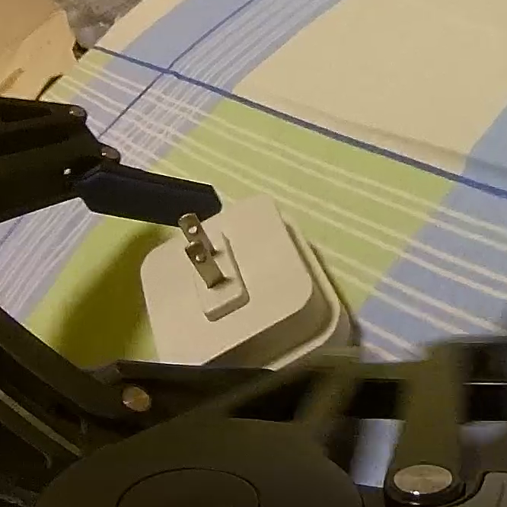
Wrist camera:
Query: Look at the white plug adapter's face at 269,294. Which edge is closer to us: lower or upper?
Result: The lower edge
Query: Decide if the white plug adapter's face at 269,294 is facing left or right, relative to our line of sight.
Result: Left
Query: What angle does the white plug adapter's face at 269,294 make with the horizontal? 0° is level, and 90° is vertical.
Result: 5°
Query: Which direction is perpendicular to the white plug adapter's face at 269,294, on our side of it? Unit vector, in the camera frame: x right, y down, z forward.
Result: (-0.38, -0.65, -0.65)
